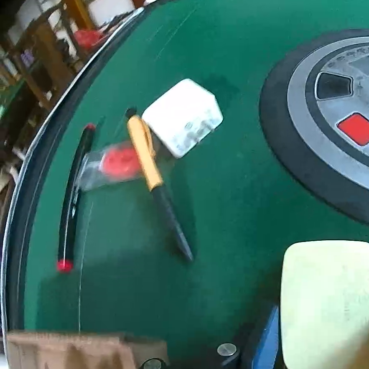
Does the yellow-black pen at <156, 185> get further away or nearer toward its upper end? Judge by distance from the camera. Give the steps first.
Ends: upper <131, 107>; lower <191, 261>
Axis, lower to upper (right, down, forward): x=-0.40, y=-0.78, z=0.48
Result: Further away
